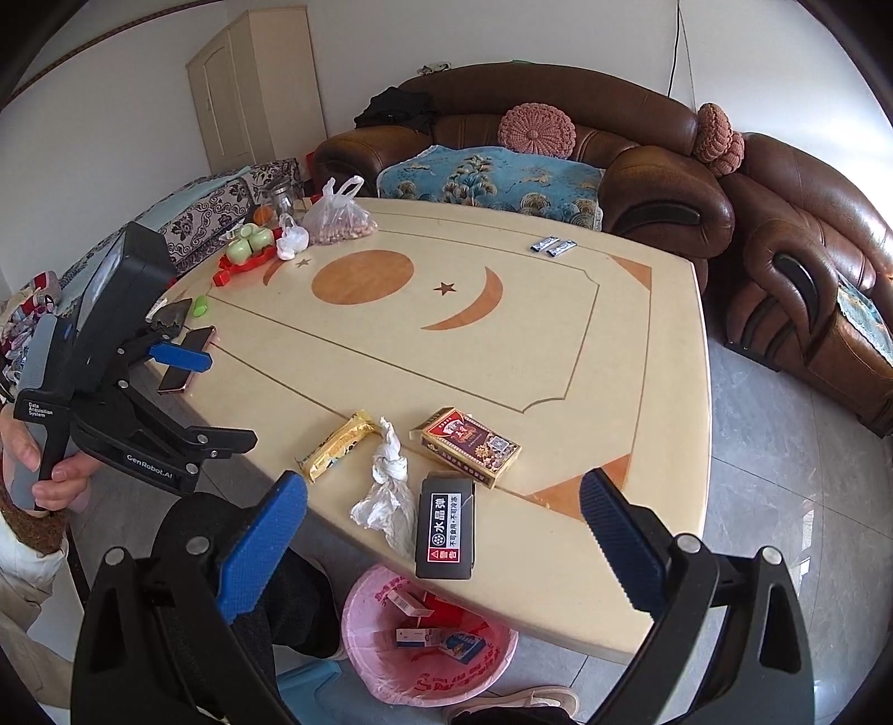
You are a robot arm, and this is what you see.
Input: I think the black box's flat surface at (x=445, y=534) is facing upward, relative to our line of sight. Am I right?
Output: yes
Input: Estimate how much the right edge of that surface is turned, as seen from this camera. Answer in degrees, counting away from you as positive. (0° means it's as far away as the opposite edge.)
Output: -3
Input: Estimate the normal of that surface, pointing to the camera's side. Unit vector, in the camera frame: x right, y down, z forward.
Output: x=-0.05, y=-0.71, z=-0.70
